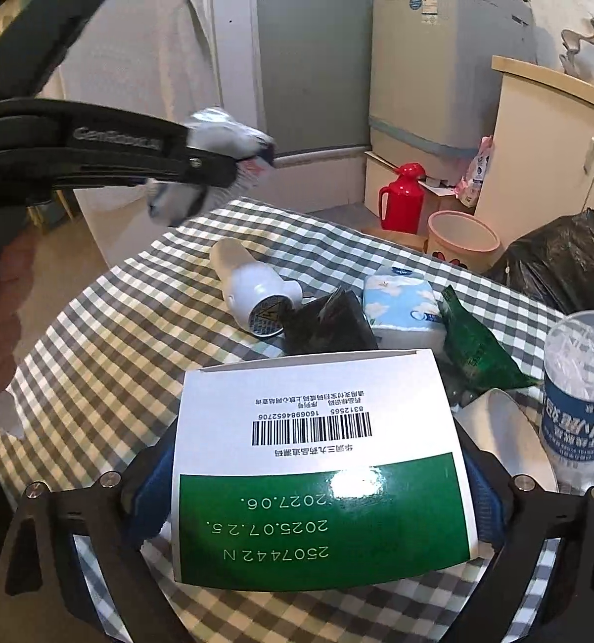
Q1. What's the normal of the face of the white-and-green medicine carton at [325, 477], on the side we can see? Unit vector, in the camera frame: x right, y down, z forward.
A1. [-0.07, -0.64, -0.76]

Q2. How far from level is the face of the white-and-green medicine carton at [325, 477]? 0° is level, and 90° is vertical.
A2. 1°.

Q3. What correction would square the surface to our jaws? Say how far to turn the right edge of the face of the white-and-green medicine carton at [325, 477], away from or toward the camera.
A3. Turn it 1° away from the camera.

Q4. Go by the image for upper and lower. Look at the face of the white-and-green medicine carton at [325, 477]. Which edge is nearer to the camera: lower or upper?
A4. Lower.

